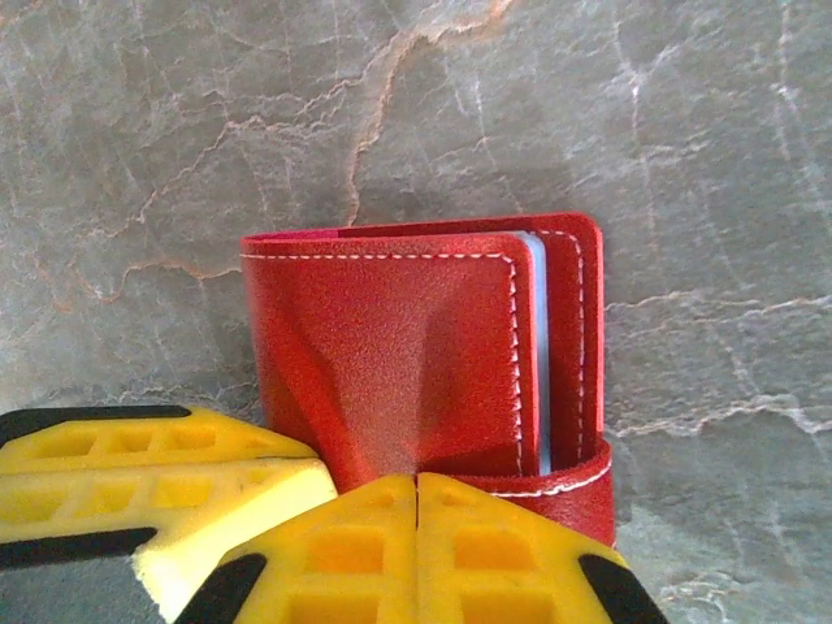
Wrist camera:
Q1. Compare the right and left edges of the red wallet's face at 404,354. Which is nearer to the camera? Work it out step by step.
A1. Normal (right, down, forward): [-0.47, 0.23, -0.85]
Result: right

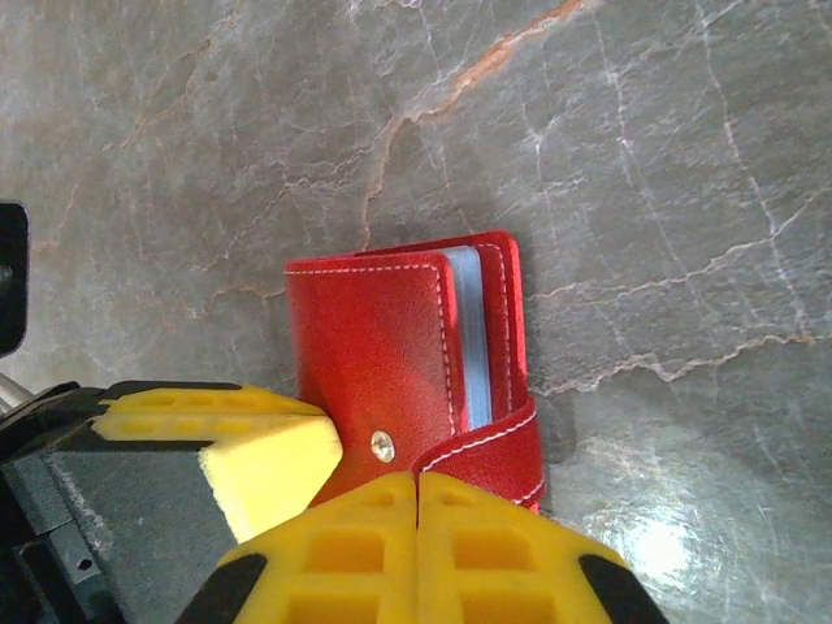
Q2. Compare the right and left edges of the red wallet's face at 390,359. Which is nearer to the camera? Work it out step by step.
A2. Normal (right, down, forward): [-0.65, 0.12, -0.75]
Result: right

